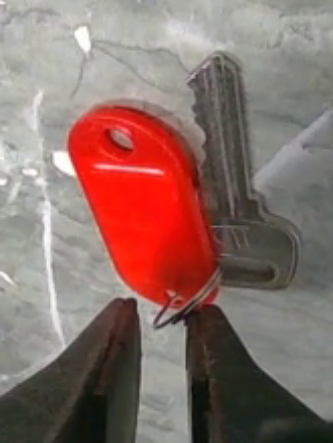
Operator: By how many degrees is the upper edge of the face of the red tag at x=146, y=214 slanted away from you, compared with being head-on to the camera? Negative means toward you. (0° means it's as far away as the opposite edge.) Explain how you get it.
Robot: Normal (right, down, forward): (-0.32, 0.69, -0.65)
Result: -46
